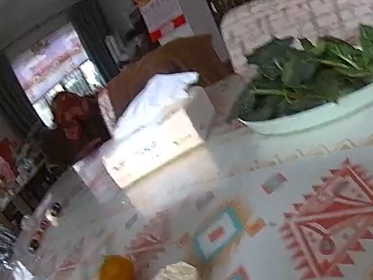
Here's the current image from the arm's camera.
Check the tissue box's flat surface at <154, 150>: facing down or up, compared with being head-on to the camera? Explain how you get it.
Normal (right, down, forward): [-0.25, 0.44, -0.87]
Result: down
